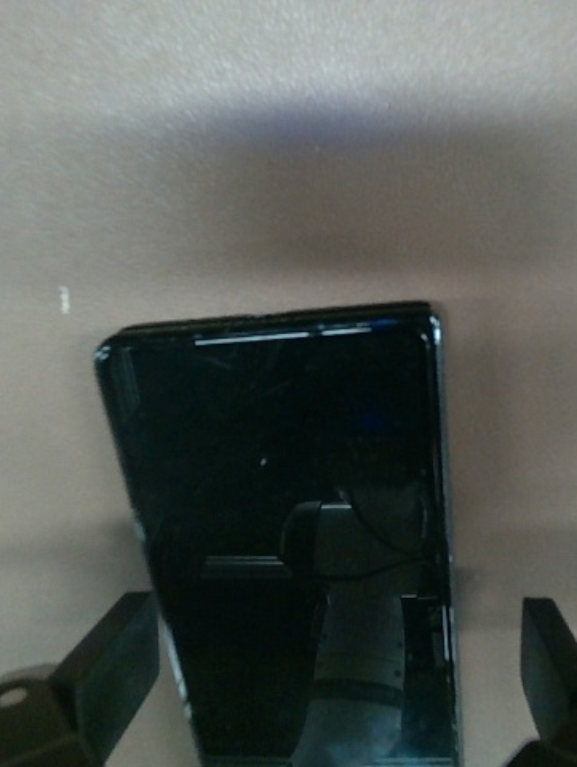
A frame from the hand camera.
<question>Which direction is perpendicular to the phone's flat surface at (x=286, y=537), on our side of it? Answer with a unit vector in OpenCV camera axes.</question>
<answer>(-0.16, 0.33, -0.93)</answer>
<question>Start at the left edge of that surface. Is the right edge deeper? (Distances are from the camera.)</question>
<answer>No</answer>
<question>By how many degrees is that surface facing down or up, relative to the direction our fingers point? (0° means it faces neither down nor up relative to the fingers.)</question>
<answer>Down by 13°</answer>
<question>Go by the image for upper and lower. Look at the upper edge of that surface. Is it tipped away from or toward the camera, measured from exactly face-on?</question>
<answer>Toward</answer>
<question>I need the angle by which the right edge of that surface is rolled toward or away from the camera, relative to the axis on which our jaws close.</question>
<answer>Toward by 2°</answer>
